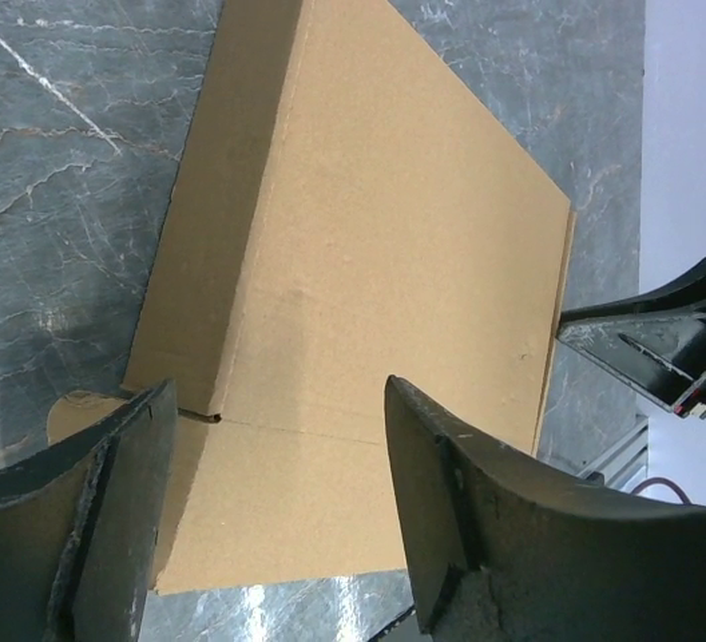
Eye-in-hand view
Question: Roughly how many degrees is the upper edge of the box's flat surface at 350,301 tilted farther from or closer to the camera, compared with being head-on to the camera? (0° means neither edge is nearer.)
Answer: closer by 3°

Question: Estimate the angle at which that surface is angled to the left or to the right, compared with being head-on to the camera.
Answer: right by 49°

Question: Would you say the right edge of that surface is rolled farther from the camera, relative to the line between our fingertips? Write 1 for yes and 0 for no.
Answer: 1

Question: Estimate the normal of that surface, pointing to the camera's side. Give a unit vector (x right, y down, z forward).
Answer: (0.75, 0.06, -0.66)

